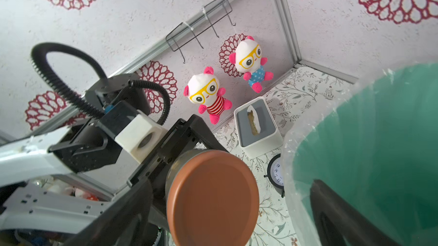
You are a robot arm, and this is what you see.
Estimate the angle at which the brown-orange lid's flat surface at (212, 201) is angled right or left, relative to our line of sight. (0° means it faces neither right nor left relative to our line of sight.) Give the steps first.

Normal (right, down, forward): x=0.37, y=0.05, z=-0.93
Result: 22 deg right

